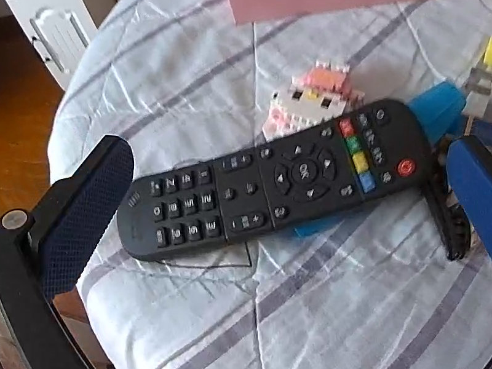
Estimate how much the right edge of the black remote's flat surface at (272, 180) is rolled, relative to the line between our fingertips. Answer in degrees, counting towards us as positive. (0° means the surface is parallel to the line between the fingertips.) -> 14
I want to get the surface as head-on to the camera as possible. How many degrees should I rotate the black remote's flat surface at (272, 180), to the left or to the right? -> turn it 16° to the right
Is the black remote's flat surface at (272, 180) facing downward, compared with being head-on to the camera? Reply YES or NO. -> NO
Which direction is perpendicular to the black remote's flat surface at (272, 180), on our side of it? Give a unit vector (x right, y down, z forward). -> (-0.33, -0.25, -0.91)
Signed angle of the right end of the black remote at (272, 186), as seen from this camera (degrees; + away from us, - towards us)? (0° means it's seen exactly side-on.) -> -13
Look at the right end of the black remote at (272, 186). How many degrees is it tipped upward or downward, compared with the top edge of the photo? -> 18° upward
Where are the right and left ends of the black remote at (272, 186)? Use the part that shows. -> (423, 129) and (117, 226)
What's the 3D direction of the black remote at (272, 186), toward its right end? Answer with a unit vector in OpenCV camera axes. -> (0.92, -0.30, -0.25)
